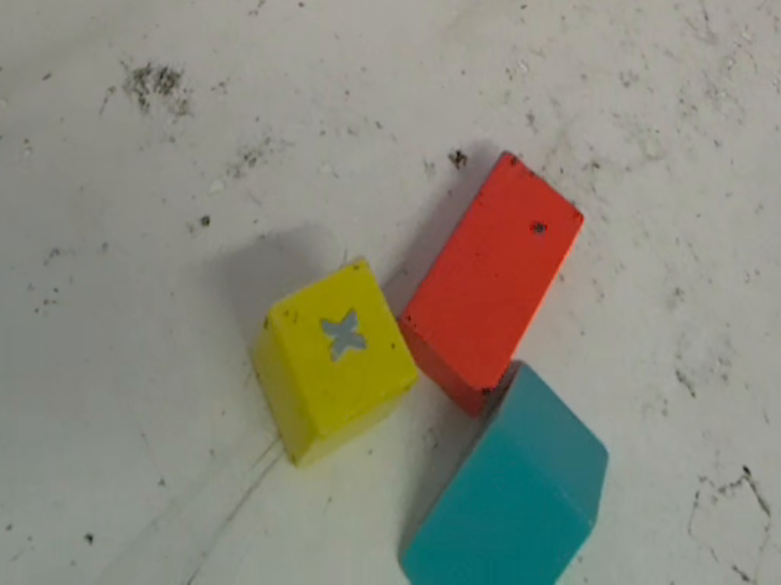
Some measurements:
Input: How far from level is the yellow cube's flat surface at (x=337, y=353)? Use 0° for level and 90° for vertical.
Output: 1°.
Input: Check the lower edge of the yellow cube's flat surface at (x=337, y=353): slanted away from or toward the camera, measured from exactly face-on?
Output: Toward.
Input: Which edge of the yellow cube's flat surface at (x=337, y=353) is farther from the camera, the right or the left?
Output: Right.
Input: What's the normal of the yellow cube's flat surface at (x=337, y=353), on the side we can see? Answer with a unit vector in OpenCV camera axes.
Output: x=0.25, y=-0.30, z=-0.92
